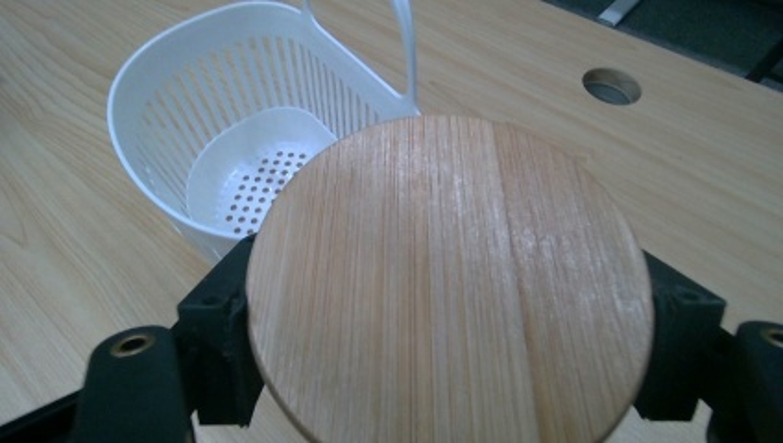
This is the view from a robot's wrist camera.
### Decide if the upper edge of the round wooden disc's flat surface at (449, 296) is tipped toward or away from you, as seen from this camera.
away

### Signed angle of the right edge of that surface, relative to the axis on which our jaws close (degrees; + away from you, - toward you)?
-1

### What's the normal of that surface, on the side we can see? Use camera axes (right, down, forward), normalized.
x=-0.01, y=-0.52, z=-0.86

